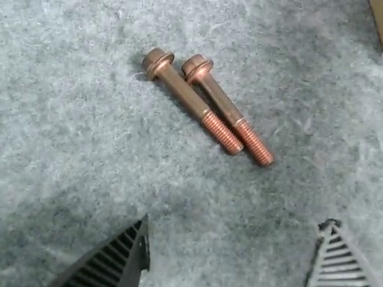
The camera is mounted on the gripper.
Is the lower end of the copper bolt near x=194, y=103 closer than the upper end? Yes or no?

yes

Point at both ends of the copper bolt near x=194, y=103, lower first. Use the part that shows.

x=239, y=151 and x=148, y=53

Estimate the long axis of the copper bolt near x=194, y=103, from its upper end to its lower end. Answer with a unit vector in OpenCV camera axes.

x=0.68, y=0.73, z=-0.08

